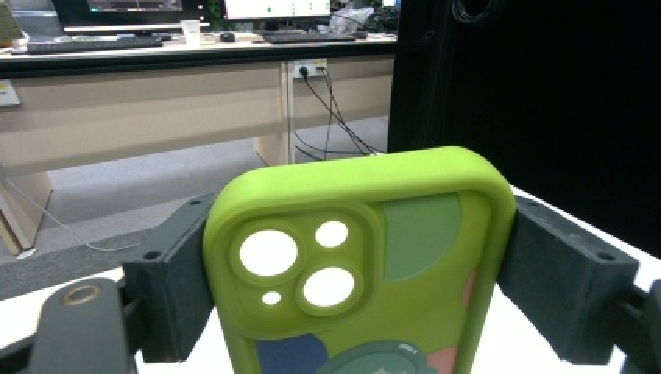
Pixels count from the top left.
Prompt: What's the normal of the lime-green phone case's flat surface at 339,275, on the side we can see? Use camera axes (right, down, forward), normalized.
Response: [0.16, 0.37, -0.91]

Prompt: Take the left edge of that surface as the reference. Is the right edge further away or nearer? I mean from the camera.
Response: Further away.

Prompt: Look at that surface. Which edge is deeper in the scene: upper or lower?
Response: The lower edge.

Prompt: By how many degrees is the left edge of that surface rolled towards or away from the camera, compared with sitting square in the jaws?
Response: Towards the camera by 9 degrees.

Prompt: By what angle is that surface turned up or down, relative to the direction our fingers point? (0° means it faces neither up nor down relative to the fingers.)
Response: Down by 5 degrees.

